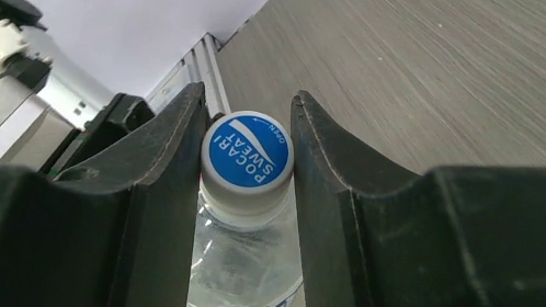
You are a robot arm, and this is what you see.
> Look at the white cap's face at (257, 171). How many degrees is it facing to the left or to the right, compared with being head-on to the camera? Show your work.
Normal (right, down, forward): x=0.09, y=-0.45, z=-0.89
Result: To the right by 4 degrees
